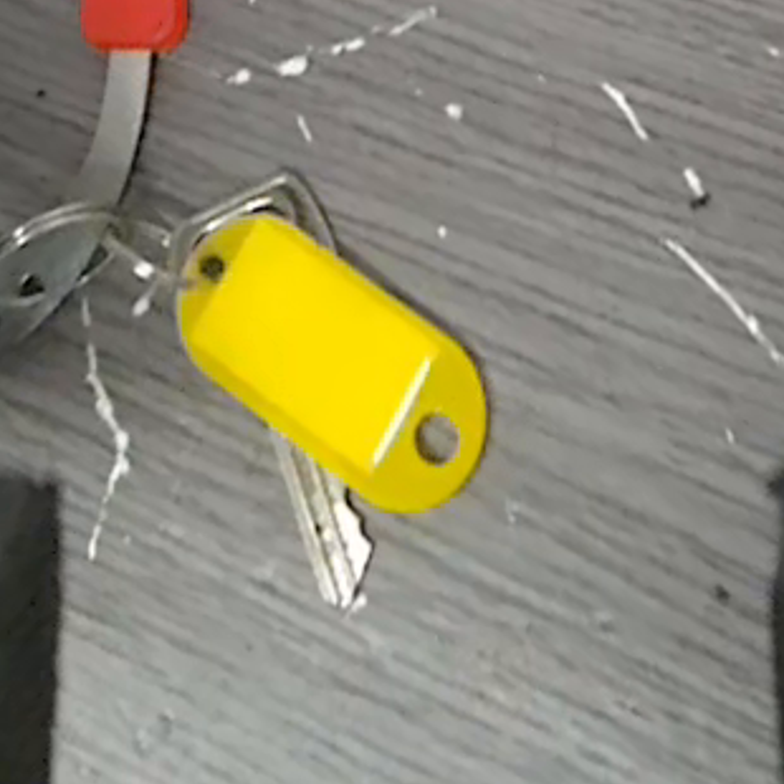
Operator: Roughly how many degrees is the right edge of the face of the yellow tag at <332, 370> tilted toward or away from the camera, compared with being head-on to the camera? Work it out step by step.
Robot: Normal (right, down, forward): (-0.19, -0.07, -0.98)
Result: 13 degrees toward
